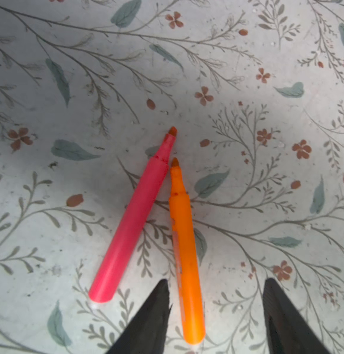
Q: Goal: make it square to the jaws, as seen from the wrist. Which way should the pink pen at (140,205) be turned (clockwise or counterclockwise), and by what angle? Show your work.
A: Ends: upper (175,127); lower (97,302)
Axis, lower to upper (right, down, forward): [0.41, -0.91, 0.05]
Fingers: [0.18, -0.45, 0.88]
Result: Turn it 28° counterclockwise.
